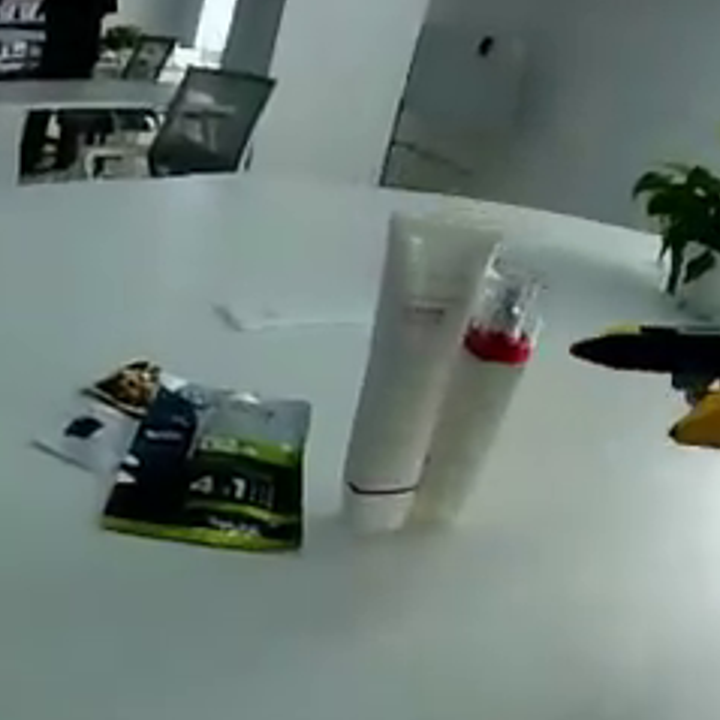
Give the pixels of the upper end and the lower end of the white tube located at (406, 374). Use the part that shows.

(449, 218) and (365, 532)

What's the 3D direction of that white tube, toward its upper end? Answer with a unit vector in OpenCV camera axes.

(0.20, -0.88, -0.42)

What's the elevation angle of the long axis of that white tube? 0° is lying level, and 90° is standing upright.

89°

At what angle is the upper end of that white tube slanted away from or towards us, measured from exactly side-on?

towards by 27°

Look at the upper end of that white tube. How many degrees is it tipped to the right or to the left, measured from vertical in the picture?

right by 15°

